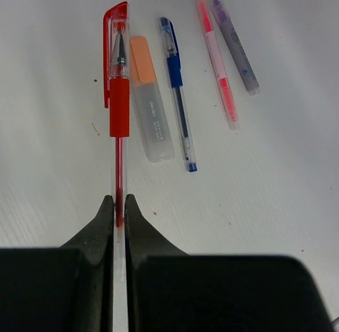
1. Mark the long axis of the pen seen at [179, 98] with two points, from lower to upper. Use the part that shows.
[192, 171] and [165, 16]
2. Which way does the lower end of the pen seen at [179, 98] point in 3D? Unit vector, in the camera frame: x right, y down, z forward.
[0.17, 0.98, 0.09]
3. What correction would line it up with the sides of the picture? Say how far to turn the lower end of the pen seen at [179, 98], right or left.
turn it left by 10 degrees
